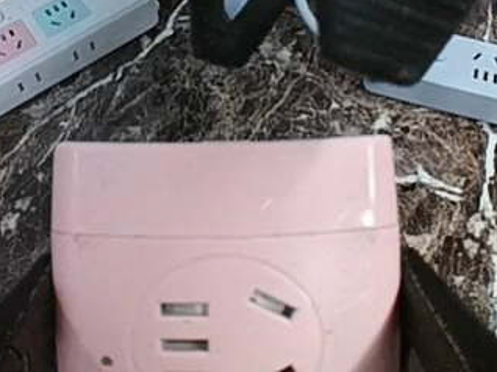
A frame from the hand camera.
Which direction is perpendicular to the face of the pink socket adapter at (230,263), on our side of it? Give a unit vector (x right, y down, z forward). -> x=0.05, y=-0.02, z=-1.00
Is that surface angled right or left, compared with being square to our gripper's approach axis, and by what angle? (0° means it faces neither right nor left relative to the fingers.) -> 2 deg right
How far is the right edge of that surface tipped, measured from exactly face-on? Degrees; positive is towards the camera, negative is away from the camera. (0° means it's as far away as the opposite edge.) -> -1
